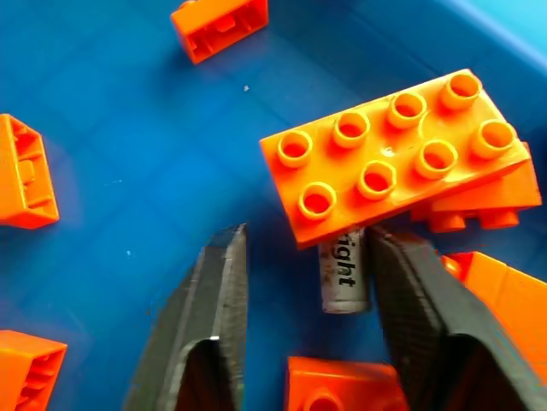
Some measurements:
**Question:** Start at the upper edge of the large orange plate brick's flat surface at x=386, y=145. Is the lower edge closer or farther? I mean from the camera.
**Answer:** closer

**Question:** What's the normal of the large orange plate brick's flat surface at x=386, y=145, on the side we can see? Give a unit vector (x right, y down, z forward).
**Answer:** [-0.05, -0.21, -0.98]

